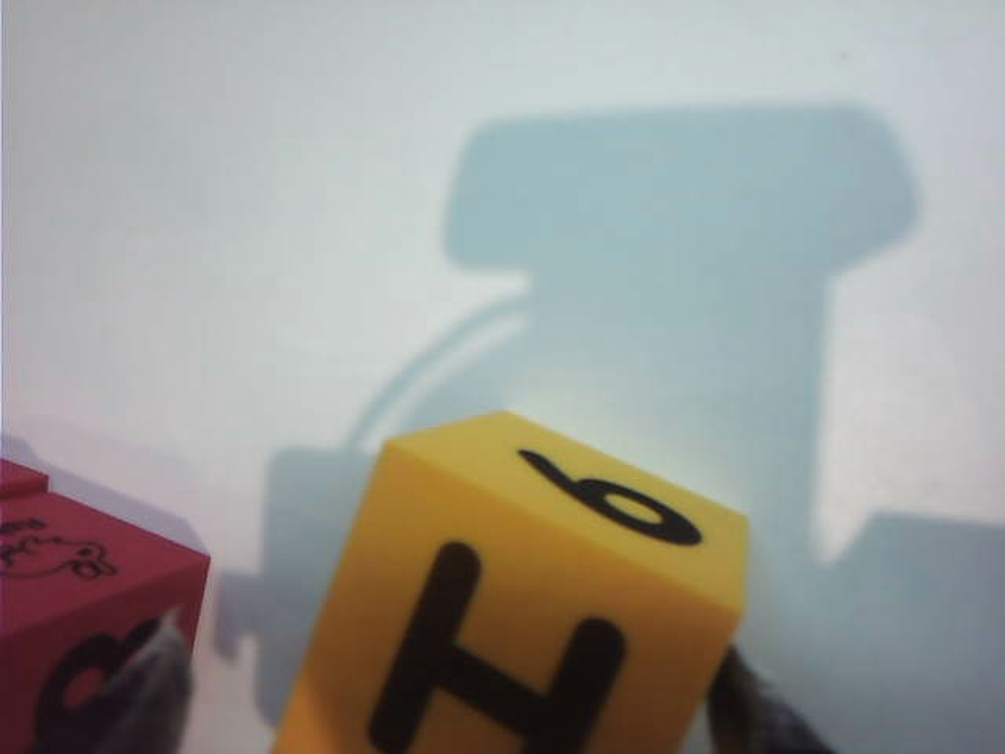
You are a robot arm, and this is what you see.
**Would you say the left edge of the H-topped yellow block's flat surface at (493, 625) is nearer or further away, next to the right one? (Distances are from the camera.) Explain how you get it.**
Normal (right, down, forward): (-0.28, 0.06, -0.96)
Result: Further away

